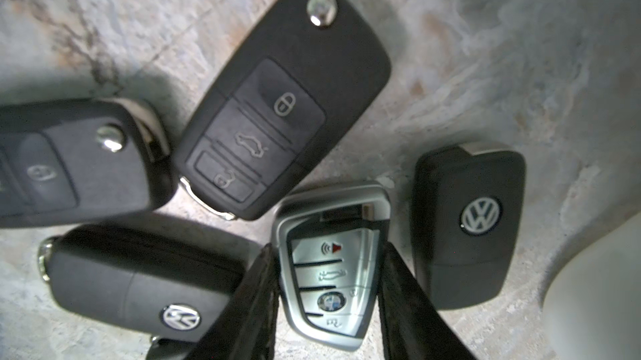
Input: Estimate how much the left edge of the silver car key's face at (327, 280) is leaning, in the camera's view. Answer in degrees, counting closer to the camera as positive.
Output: 4
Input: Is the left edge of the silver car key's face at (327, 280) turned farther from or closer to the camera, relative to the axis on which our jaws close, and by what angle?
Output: Closer to the camera by 2°
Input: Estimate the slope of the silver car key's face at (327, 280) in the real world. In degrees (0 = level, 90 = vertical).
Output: 3°
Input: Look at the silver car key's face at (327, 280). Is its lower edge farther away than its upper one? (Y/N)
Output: Y
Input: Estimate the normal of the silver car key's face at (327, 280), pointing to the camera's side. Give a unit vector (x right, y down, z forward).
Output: x=0.02, y=0.39, z=-0.92
